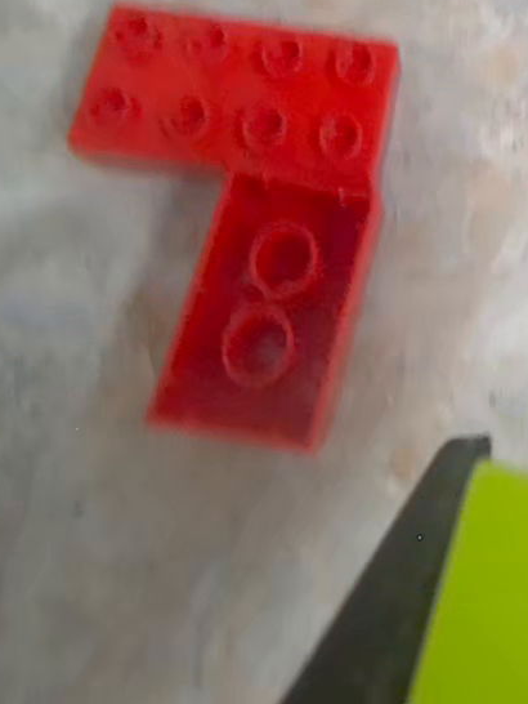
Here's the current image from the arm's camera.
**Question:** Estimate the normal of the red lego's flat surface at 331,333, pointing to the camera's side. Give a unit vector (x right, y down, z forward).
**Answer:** (-0.23, -0.07, -0.97)

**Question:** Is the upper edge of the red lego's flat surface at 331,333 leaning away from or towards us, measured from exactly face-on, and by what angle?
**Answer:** Away from us by 5 deg

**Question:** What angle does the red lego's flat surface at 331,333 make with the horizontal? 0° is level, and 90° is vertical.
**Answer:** 3 deg

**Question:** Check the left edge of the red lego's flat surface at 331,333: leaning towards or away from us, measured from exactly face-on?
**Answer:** Away from us

